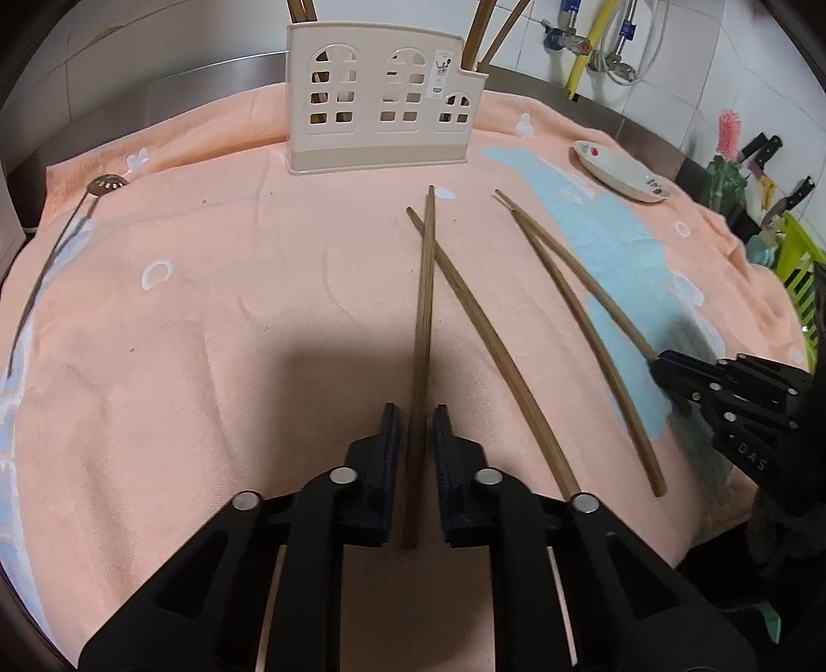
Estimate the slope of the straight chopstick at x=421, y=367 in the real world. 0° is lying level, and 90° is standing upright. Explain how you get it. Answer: Ends: upper x=431, y=185; lower x=410, y=548
Axis, lower to upper (right, down, forward): (0.06, -0.79, 0.60)
Up: (0.14, -0.60, -0.79)
Result: 1°
